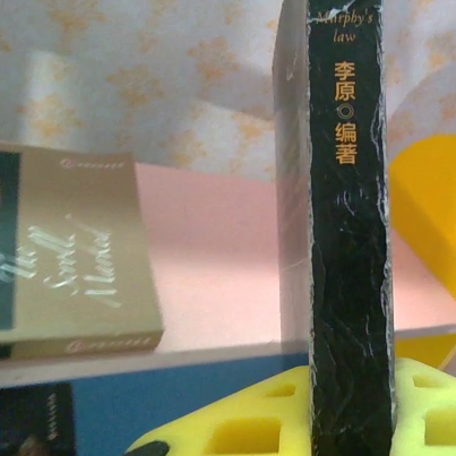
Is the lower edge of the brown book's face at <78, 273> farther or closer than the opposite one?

Closer.

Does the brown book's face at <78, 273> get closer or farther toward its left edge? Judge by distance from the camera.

Closer.

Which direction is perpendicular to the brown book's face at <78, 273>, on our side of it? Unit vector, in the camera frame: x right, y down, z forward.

x=0.31, y=-0.74, z=-0.60

